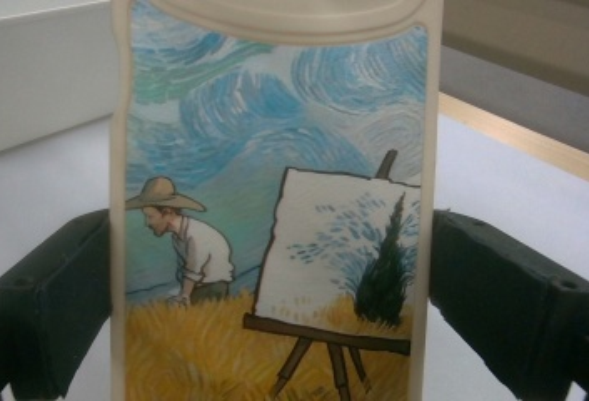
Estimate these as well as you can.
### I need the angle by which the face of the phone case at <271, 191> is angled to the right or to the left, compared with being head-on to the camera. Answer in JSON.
{"direction": "right", "degrees": 7}

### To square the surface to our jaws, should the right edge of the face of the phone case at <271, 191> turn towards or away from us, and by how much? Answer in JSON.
{"turn": "towards", "degrees": 2}

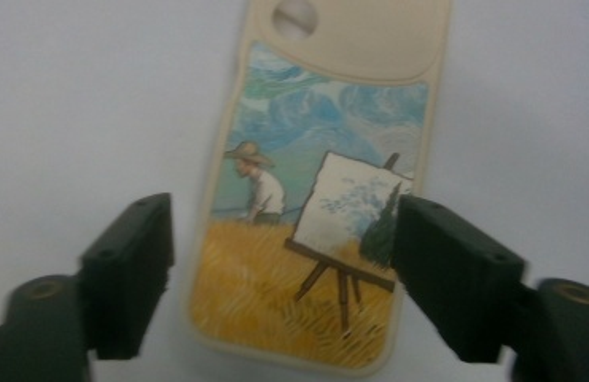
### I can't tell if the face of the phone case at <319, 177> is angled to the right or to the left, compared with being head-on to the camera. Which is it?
Right.

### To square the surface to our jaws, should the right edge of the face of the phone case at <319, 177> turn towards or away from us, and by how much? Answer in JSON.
{"turn": "towards", "degrees": 1}

